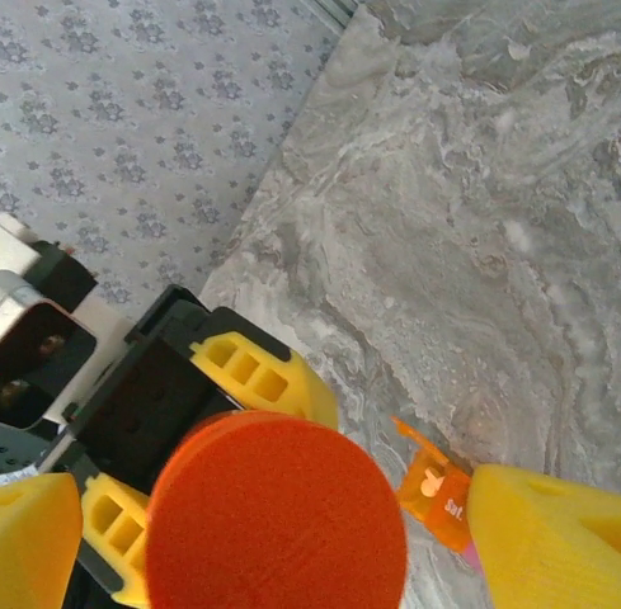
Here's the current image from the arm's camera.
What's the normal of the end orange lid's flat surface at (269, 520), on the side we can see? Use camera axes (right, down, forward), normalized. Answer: (0.20, -0.28, -0.94)
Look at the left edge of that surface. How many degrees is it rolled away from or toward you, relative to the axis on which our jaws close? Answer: toward by 7°
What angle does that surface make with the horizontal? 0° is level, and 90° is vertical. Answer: 60°
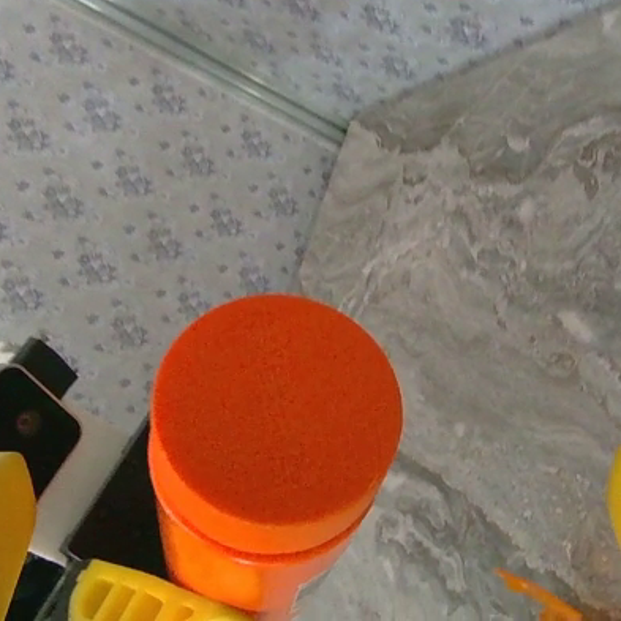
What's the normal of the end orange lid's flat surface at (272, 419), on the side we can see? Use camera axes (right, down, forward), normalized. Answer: (0.09, -0.44, -0.89)
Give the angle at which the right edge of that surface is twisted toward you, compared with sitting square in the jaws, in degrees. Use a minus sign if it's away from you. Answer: -6
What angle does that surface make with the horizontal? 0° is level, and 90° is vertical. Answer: 62°
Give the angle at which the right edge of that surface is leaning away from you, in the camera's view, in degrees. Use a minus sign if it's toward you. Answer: 2
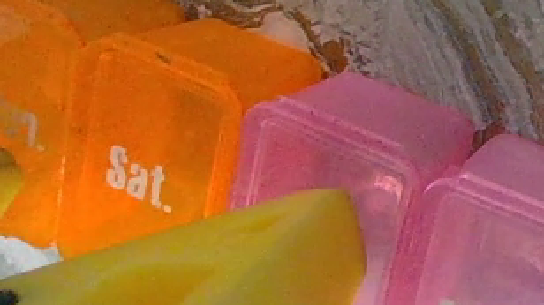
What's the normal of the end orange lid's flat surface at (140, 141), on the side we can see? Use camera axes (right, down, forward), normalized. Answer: (-0.61, 0.30, -0.73)
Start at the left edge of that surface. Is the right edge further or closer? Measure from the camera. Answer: closer
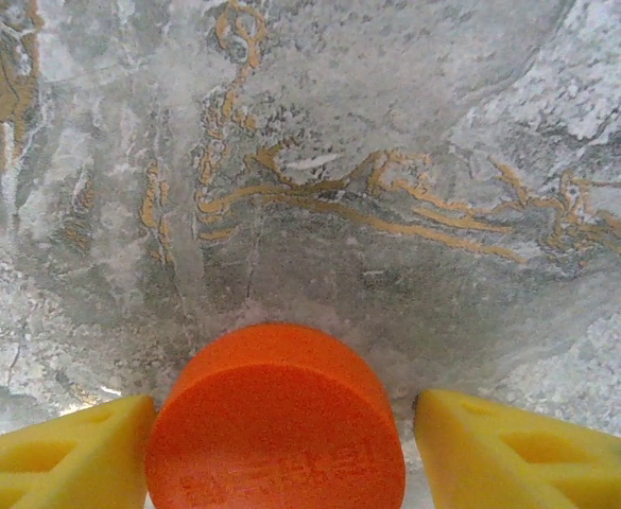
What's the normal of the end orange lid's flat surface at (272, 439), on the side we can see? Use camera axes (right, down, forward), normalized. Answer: (0.01, 0.22, -0.98)
